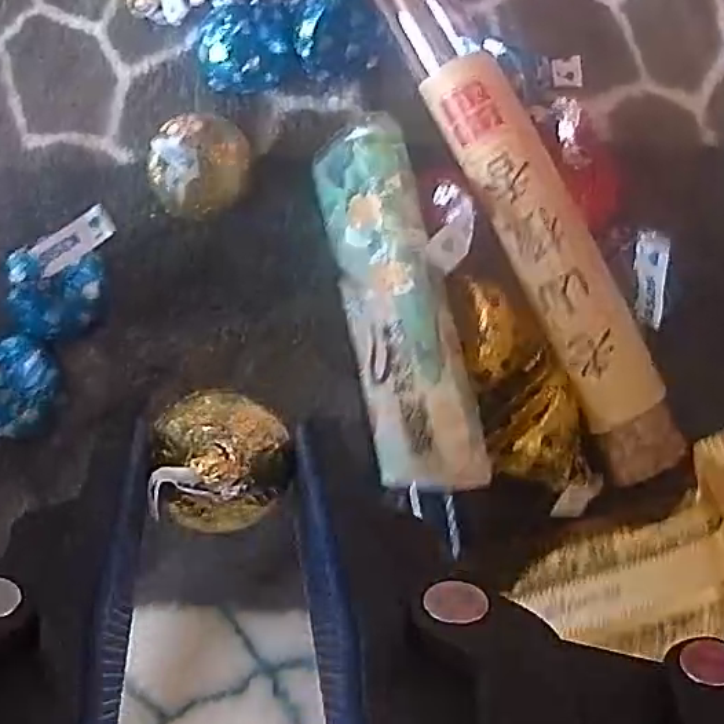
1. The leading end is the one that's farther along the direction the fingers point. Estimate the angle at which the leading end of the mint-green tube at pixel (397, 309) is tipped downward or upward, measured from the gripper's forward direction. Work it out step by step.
Ends: upper (346, 122); lower (443, 497)
Axis, lower to upper (right, down, forward): x=-0.24, y=-0.96, z=0.16
Fingers: x=-0.16, y=-0.41, z=0.90
Result: up by 54°
